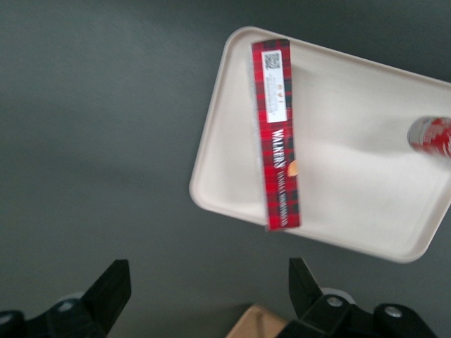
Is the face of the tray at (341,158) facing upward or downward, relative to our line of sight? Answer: Downward.
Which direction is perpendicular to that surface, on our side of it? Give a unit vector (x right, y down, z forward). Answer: (-0.06, 0.22, -0.97)
